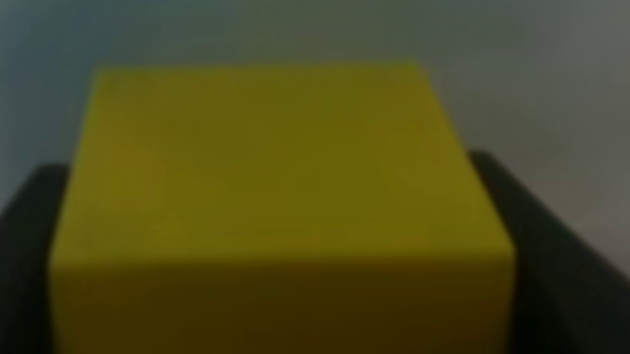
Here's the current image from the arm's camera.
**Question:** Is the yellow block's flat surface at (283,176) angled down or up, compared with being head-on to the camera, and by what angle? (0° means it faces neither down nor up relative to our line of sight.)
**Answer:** 56 degrees up

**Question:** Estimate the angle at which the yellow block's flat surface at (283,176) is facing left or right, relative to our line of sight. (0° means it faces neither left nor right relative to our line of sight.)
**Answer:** 2 degrees right

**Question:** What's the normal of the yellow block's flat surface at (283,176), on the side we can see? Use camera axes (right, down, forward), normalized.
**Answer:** x=0.04, y=-0.83, z=-0.56

